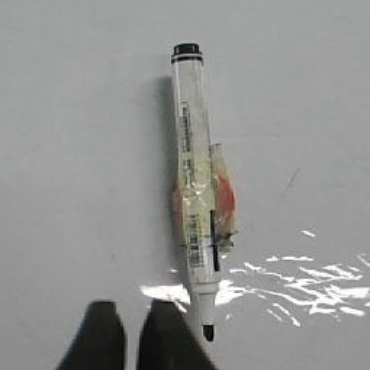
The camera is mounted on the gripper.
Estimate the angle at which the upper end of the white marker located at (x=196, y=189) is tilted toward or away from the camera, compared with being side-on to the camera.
away by 4 deg
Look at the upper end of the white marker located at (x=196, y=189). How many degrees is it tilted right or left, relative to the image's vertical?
left by 4 deg
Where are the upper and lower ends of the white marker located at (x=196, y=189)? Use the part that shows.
(x=186, y=43) and (x=208, y=340)
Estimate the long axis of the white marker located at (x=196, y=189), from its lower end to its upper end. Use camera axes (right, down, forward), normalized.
x=-0.07, y=-0.99, z=0.08
